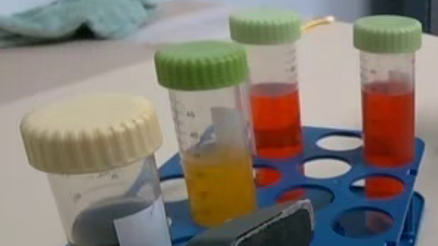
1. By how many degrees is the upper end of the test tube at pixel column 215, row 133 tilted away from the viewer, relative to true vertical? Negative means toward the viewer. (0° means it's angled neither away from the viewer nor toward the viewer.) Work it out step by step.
Ends: upper column 200, row 41; lower column 230, row 223
Axis, lower to upper (right, down, forward): x=-0.12, y=-0.89, z=-0.44
Up: x=-0.10, y=-0.92, z=-0.37
Result: -5
